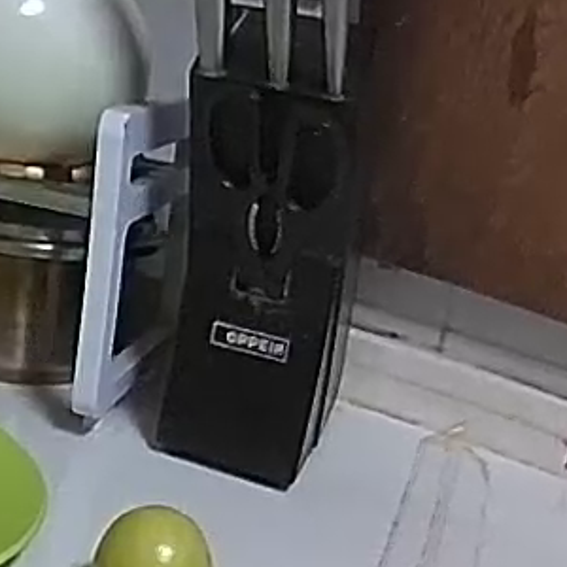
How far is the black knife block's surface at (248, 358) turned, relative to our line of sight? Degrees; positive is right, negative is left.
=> -8
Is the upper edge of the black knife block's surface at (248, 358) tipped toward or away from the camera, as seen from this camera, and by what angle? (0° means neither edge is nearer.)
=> toward by 7 deg
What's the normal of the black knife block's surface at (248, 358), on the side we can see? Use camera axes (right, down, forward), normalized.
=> [-0.11, 0.06, -0.99]
